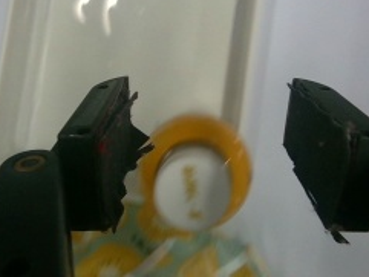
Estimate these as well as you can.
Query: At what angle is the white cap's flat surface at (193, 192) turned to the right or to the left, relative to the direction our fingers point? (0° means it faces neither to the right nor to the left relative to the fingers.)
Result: 7 degrees left
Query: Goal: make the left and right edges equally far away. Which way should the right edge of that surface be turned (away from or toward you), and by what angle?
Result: turn it 4 degrees away from me
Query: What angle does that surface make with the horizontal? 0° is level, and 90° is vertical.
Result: 3 degrees
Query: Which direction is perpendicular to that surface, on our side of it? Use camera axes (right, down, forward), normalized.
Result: x=-0.09, y=0.06, z=-0.99
